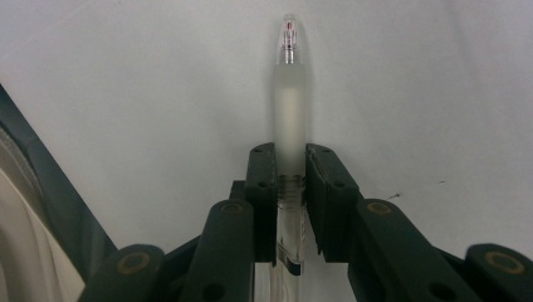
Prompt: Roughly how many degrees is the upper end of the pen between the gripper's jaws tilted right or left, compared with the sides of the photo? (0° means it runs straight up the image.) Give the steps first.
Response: Ends: upper 287,15; lower 294,301
Result: 2 degrees left

